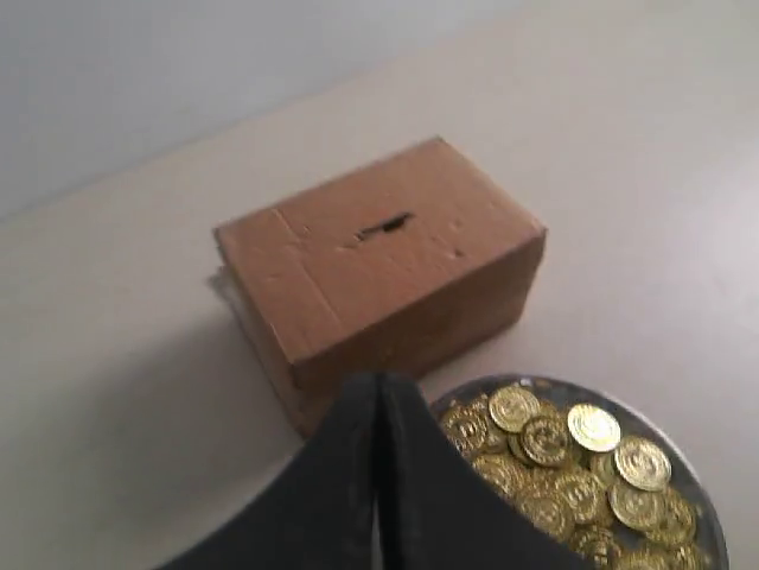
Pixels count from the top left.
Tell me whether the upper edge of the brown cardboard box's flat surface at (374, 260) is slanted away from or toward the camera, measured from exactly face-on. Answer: away
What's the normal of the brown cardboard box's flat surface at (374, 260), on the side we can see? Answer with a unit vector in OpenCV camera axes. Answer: x=-0.04, y=-0.65, z=-0.76
